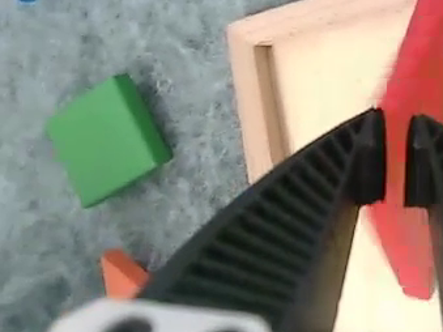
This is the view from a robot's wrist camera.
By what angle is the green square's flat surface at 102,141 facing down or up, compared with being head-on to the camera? down by 12 degrees
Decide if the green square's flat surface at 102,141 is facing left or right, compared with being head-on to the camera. left
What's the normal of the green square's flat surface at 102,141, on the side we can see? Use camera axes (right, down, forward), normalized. (-0.58, 0.20, -0.79)
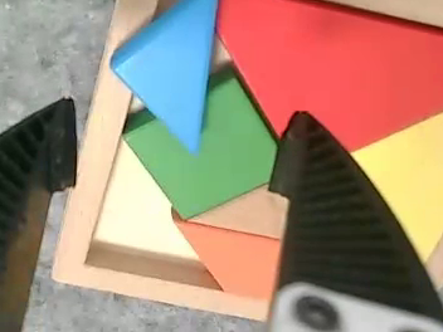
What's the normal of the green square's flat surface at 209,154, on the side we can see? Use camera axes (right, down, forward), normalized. (0.12, 0.58, -0.80)
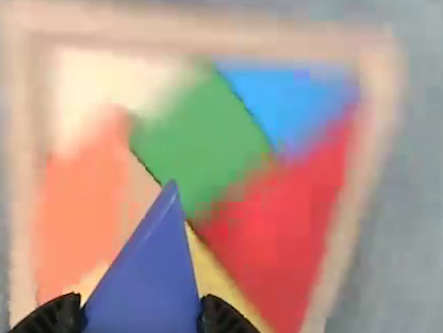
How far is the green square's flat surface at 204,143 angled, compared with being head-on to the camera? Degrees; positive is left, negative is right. -13
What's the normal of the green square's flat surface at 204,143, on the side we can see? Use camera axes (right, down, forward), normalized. (0.25, 0.28, -0.93)
